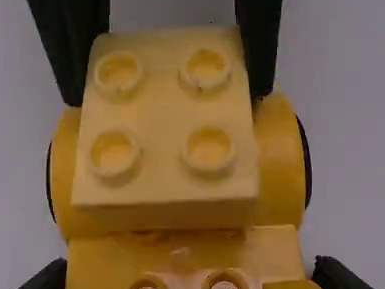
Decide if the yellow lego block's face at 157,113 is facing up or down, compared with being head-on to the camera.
up

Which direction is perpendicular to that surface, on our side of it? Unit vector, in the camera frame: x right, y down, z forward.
x=-0.03, y=-0.46, z=-0.88

